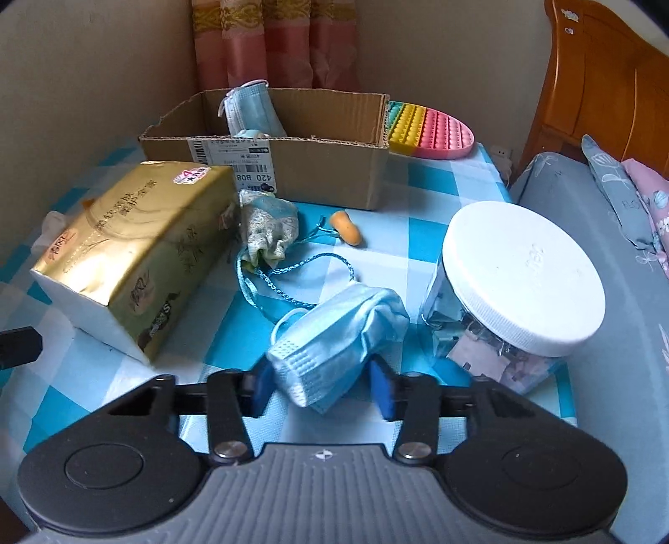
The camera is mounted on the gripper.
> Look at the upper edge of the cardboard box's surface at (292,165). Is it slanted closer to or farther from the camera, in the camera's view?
closer
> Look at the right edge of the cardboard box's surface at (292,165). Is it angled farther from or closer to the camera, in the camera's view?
closer
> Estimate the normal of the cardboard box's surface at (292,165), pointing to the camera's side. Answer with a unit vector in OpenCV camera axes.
x=-0.14, y=0.75, z=-0.64
